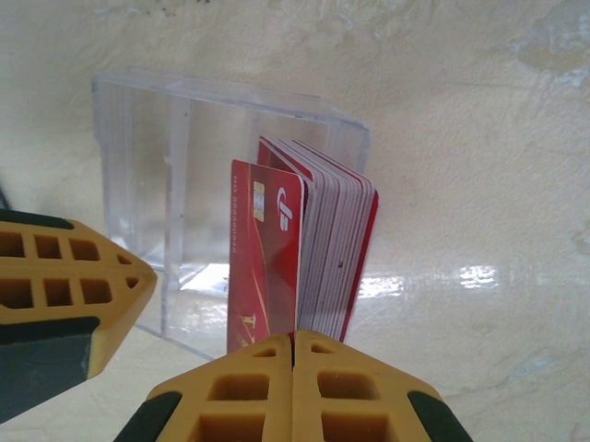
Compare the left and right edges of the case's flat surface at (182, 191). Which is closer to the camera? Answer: The right edge
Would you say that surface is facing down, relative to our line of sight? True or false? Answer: True
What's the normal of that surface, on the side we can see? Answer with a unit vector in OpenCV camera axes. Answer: x=-0.20, y=0.34, z=-0.92
